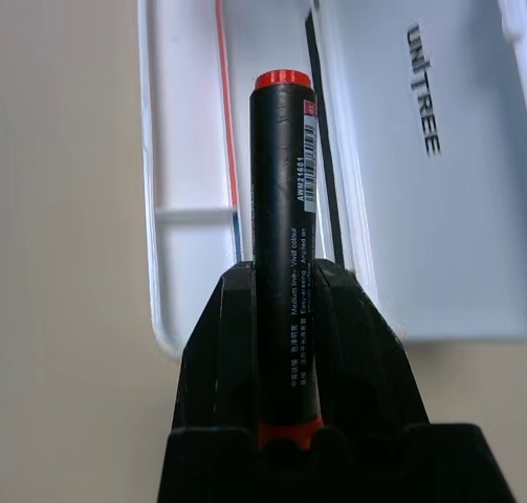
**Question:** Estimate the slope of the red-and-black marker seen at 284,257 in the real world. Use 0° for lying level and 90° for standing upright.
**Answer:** 6°

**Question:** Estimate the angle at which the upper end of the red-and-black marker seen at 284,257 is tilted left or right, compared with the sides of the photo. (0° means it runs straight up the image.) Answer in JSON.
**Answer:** {"direction": "left", "degrees": 1}

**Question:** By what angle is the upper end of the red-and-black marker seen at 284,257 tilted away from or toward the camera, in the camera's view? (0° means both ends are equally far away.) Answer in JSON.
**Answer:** {"direction": "away", "degrees": 3}

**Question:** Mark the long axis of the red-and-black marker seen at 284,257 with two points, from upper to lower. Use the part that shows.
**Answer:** 280,69 and 287,447

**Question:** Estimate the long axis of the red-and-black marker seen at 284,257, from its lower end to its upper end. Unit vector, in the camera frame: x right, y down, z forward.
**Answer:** x=-0.01, y=-1.00, z=0.06

